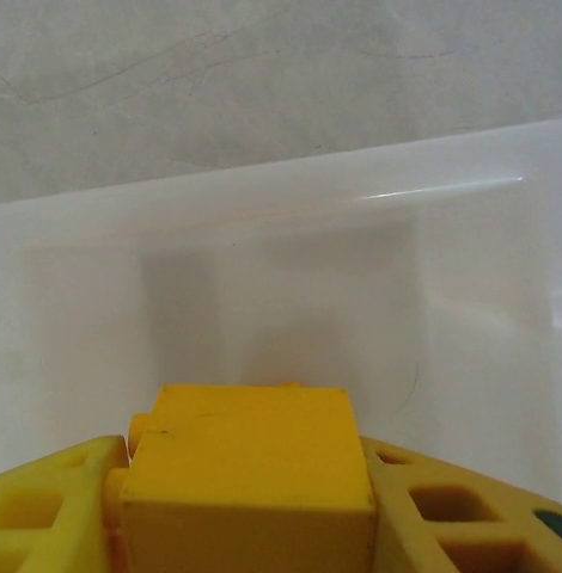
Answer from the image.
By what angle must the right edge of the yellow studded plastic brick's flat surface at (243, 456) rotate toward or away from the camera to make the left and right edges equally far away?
turn it 1° toward the camera
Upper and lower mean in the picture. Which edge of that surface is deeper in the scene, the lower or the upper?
upper
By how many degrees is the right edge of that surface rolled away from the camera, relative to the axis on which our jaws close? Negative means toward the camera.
1
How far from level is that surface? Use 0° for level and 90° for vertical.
72°
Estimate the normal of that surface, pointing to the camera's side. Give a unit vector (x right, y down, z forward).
x=0.04, y=-0.93, z=-0.36
